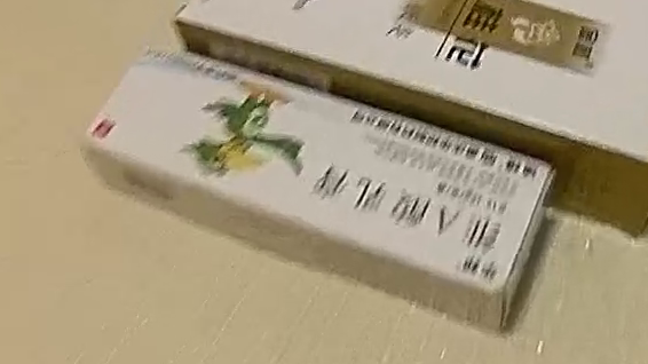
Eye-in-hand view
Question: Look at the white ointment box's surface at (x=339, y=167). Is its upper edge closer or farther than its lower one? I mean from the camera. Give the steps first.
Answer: Normal (right, down, forward): x=-0.15, y=-0.49, z=-0.86
Result: farther

